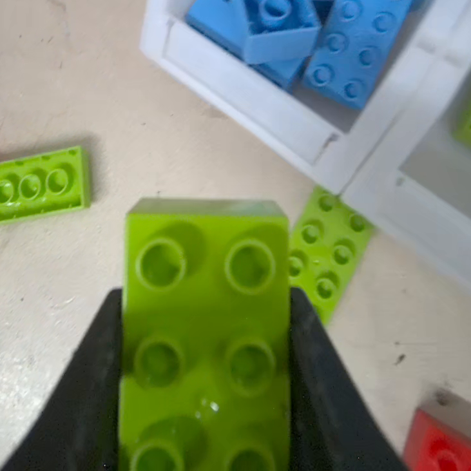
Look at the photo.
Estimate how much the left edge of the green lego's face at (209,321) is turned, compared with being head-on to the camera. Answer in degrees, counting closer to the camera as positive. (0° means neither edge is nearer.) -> 1
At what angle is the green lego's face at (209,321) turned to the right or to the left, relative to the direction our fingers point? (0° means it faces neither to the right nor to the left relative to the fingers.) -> 0 degrees
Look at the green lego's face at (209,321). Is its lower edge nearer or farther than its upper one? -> farther
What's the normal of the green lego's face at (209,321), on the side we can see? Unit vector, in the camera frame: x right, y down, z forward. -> (0.08, 0.18, -0.98)
